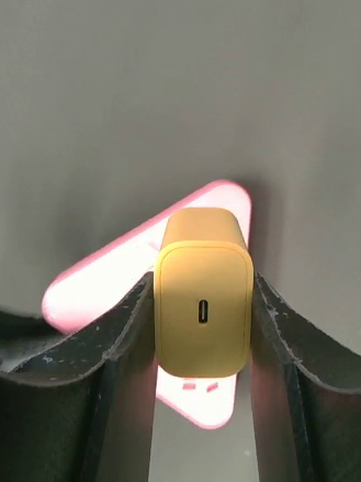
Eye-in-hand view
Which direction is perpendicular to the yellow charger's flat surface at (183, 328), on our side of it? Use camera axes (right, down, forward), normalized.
(-0.05, 0.32, -0.94)

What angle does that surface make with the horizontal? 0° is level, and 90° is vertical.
34 degrees

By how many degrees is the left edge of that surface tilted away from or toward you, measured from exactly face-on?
away by 3 degrees

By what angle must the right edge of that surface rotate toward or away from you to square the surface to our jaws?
turn it toward me by 1 degree

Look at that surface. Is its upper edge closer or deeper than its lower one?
closer

